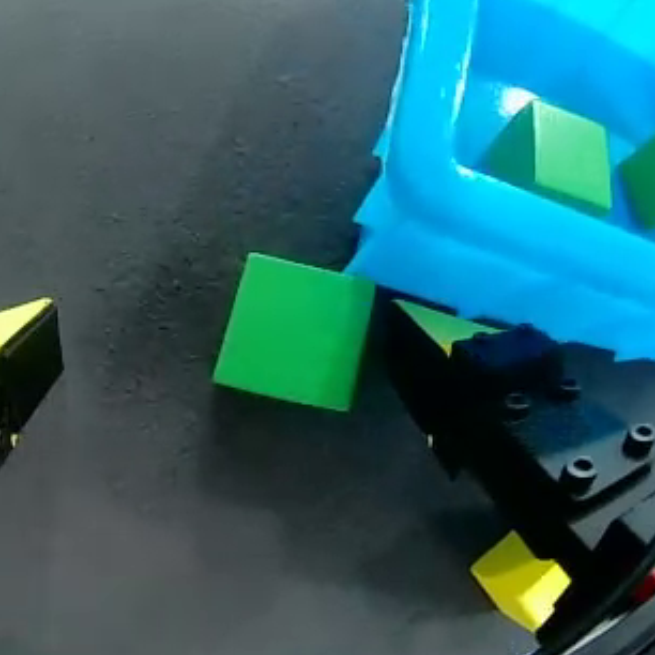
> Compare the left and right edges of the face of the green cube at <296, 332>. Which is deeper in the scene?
the right edge
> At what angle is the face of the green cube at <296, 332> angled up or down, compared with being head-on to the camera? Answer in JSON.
{"direction": "up", "degrees": 5}
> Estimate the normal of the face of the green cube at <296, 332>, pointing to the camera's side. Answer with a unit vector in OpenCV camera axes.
(0.20, -0.10, -0.97)
